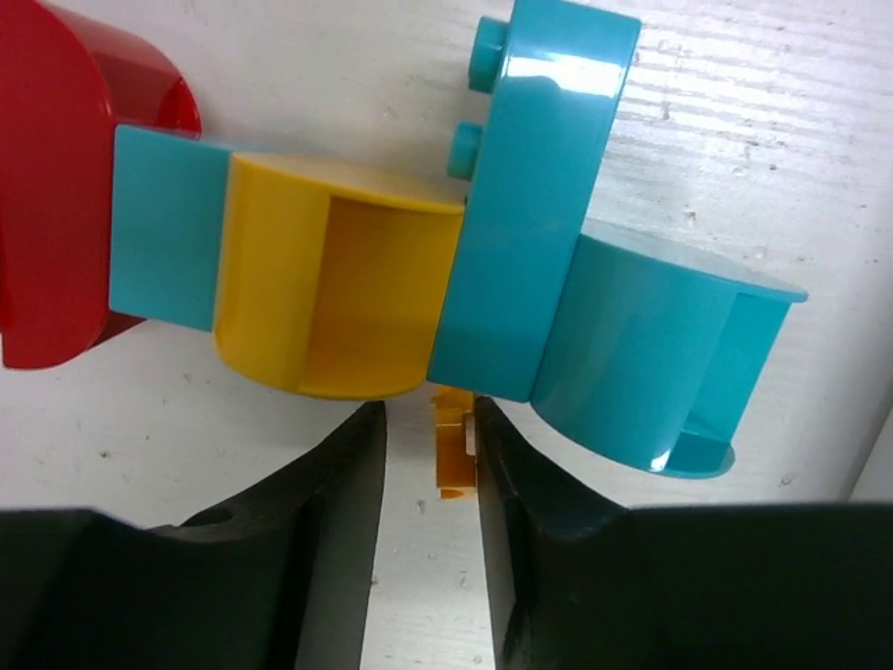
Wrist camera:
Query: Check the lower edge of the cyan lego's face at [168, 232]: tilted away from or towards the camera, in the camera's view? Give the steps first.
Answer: Normal (right, down, forward): x=-0.04, y=0.31, z=-0.95
Result: Away from the camera
